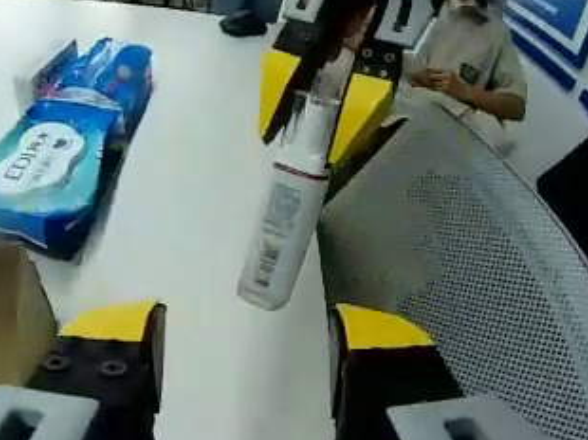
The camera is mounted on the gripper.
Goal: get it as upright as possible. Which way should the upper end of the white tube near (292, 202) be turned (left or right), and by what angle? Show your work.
Ends: upper (321, 96); lower (260, 306)
Axis, lower to upper (right, down, forward): [0.27, -0.92, -0.30]
Up: [0.24, -0.66, -0.72]
Result: turn it 3 degrees right
